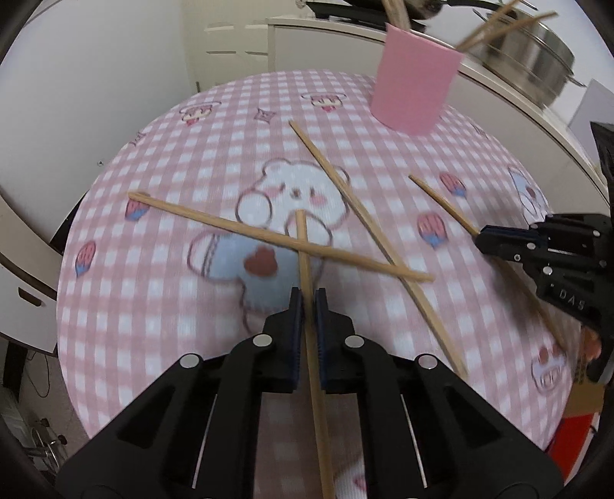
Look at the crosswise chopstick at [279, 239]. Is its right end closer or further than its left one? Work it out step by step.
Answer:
Ends: right [433, 281]; left [127, 194]
Axis, left to right (right, down, forward): (0.96, 0.27, -0.10)
Result: closer
